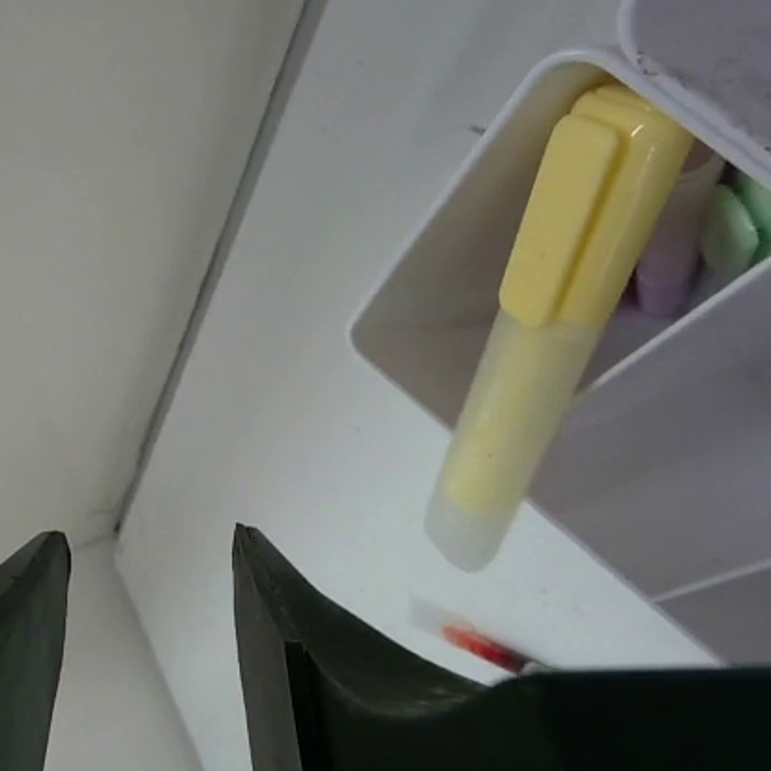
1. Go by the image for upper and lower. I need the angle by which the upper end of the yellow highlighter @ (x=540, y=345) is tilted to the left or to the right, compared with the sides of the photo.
right by 21°
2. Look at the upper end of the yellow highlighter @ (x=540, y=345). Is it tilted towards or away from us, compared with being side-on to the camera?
towards
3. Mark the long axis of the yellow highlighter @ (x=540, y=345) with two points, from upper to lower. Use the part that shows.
(x=640, y=87) and (x=455, y=565)
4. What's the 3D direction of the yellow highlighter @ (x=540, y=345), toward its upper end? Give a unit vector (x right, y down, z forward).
(0.18, -0.81, -0.55)
